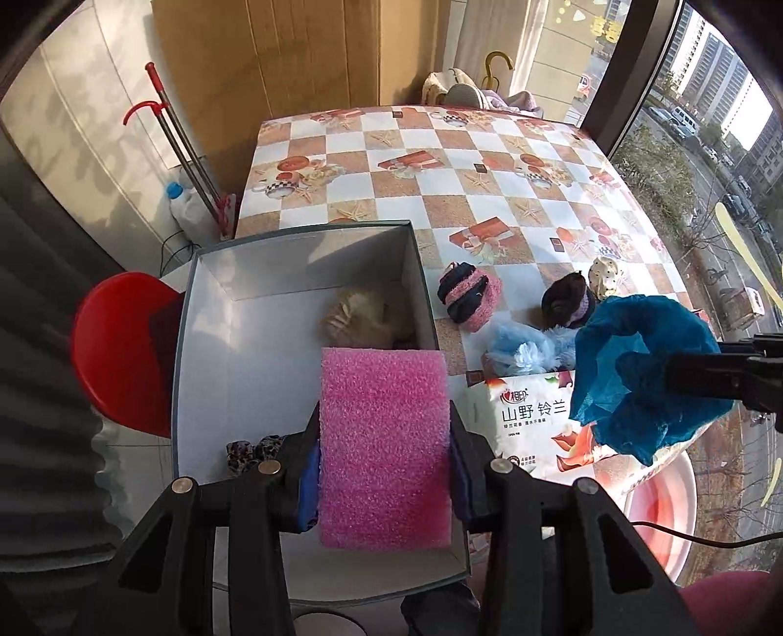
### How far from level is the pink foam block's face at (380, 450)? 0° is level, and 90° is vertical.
2 degrees.

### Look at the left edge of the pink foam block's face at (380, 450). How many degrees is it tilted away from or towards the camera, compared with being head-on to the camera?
2 degrees towards the camera.

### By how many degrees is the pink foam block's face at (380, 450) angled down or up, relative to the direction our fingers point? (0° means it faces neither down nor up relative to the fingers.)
35 degrees up.

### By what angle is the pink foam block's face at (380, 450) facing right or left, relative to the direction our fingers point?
3 degrees right.

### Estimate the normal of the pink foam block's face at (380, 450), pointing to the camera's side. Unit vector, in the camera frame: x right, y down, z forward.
[0.08, -0.39, -0.92]

